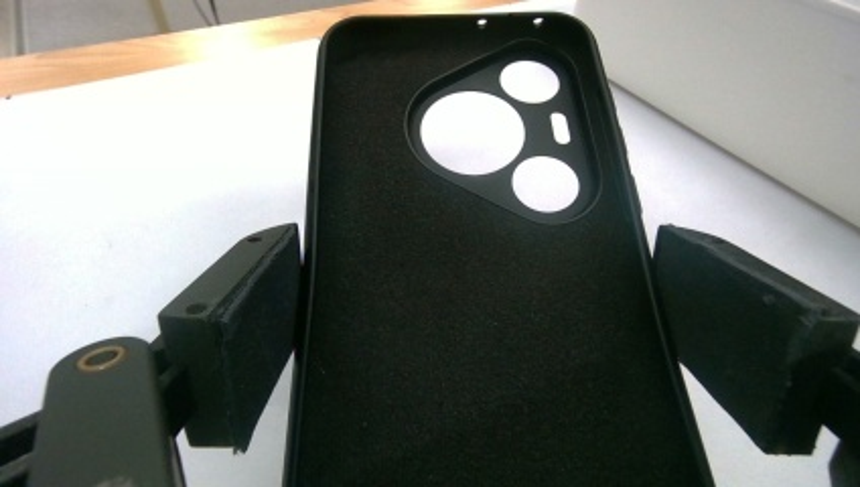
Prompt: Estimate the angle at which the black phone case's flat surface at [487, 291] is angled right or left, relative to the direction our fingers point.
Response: left by 1 degree

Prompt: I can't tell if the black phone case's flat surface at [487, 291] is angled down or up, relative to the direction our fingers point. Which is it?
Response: up

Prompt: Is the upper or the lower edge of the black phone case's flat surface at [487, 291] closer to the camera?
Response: the lower edge

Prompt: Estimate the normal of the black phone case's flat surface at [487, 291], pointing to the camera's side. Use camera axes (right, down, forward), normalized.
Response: (-0.02, -0.44, -0.90)

